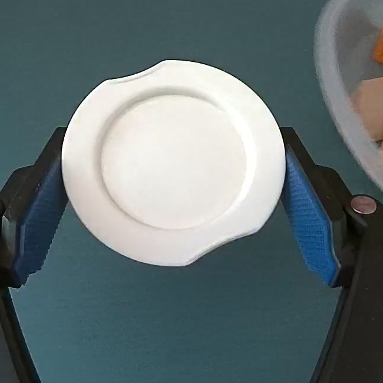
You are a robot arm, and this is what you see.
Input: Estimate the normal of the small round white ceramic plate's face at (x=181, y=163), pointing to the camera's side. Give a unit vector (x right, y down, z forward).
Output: (0.03, -0.21, -0.98)
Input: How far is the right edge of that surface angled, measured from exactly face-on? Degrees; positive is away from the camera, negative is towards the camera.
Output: 0
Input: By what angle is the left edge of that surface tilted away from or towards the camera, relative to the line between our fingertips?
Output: 1° away from the camera
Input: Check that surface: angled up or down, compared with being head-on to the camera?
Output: up
